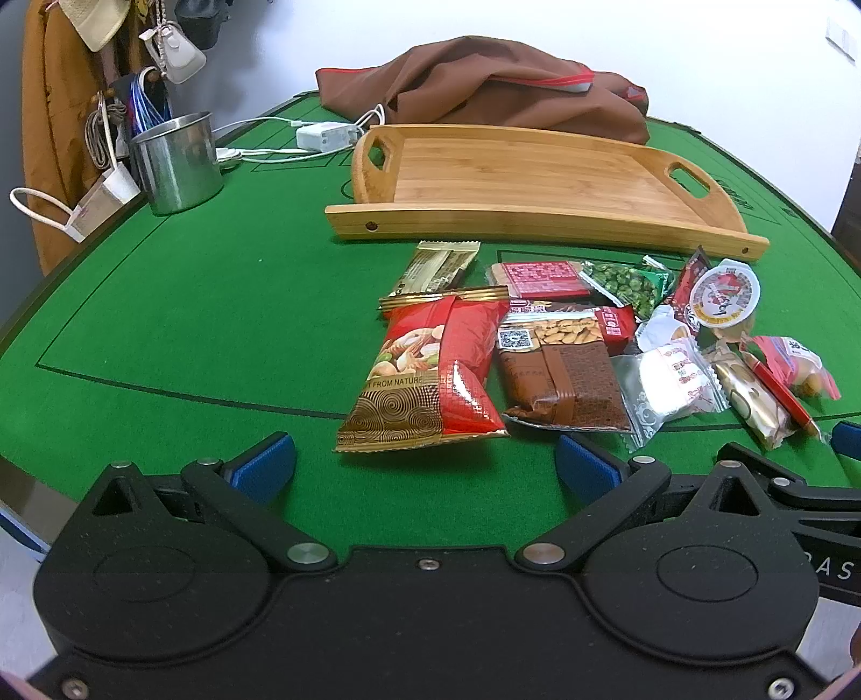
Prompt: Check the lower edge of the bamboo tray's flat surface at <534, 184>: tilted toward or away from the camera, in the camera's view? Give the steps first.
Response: Normal (right, down, forward): x=0.01, y=-0.71, z=-0.71
Result: Toward.

